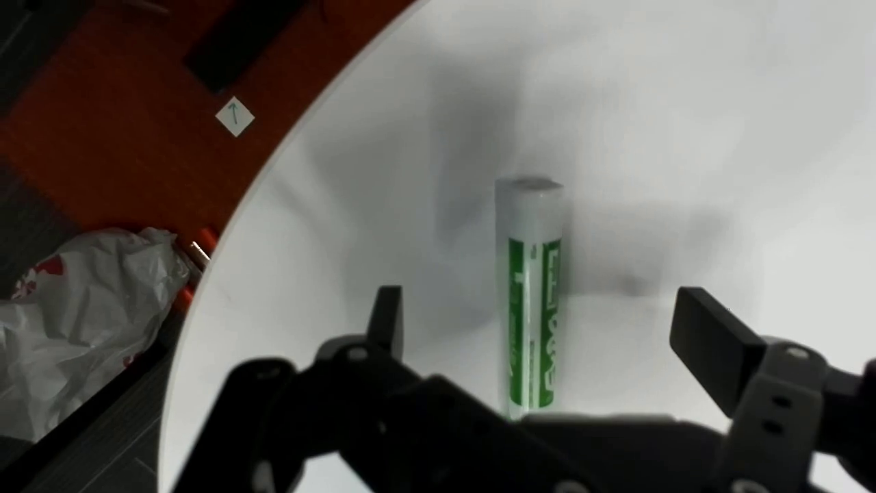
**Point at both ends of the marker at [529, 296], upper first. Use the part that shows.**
[527, 178] and [532, 419]

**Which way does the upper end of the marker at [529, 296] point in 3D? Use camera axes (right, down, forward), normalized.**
[-0.08, -0.93, -0.36]

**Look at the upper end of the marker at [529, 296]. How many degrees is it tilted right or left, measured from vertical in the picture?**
1 deg left.

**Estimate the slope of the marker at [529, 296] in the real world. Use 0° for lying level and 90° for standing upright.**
3 deg.

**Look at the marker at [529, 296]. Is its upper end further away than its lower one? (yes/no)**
No.

